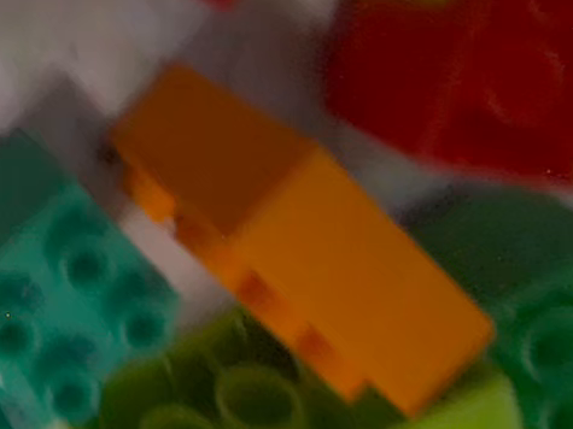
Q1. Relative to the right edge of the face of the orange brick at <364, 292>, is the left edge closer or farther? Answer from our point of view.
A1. Closer

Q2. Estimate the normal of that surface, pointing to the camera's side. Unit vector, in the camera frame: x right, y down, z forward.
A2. [0.63, 0.41, -0.66]

